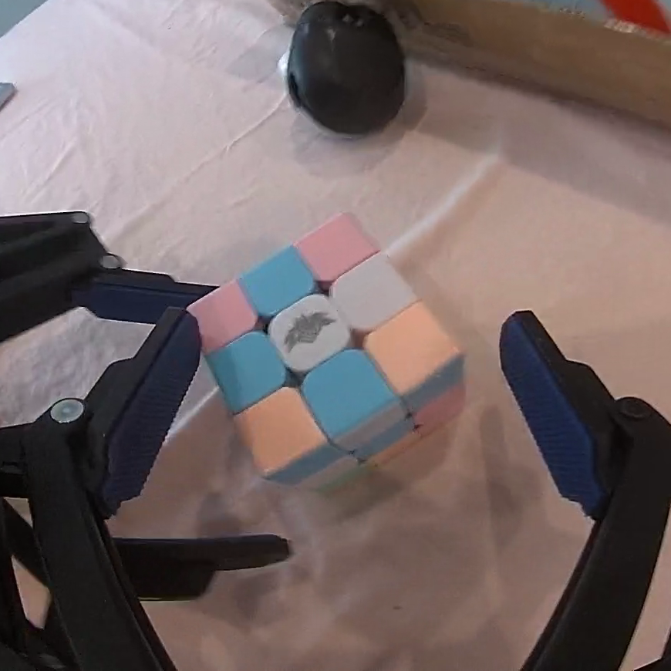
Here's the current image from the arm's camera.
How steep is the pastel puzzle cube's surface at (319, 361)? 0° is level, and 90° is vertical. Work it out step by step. Normal (right, down, forward): [-0.25, -0.37, -0.89]
Up: [-0.24, -0.36, -0.90]
Result: 1°
